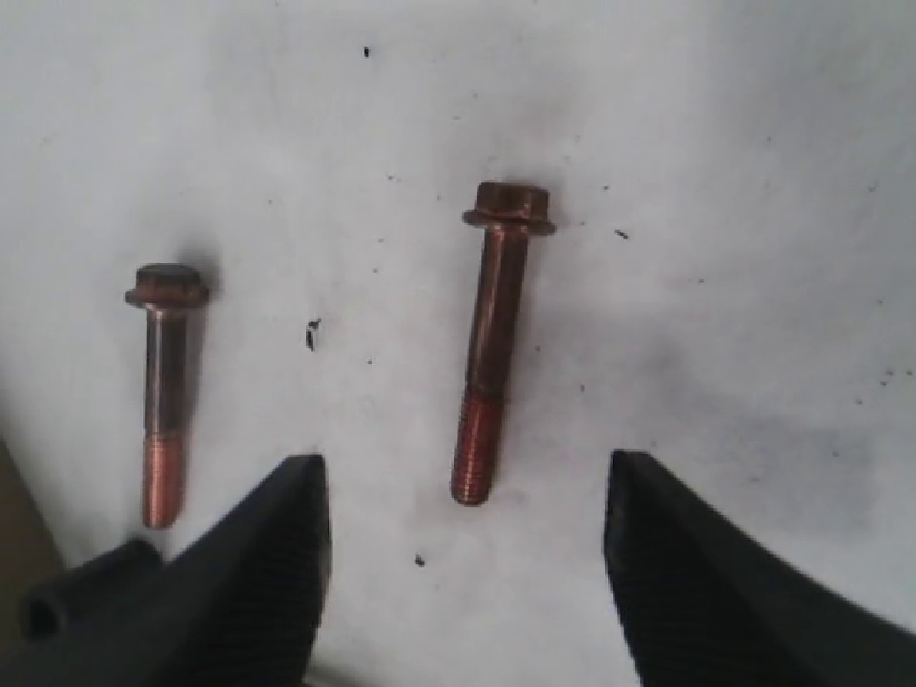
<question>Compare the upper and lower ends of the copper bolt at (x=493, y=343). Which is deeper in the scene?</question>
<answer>lower</answer>
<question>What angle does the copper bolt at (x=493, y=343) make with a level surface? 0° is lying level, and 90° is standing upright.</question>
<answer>3°</answer>
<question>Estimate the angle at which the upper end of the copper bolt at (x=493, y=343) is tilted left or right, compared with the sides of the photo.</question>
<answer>8° right</answer>
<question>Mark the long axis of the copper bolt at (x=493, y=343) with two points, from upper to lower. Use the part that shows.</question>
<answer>(x=517, y=183) and (x=469, y=506)</answer>
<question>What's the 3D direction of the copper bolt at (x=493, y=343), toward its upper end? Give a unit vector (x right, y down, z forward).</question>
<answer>(0.13, -0.96, -0.26)</answer>
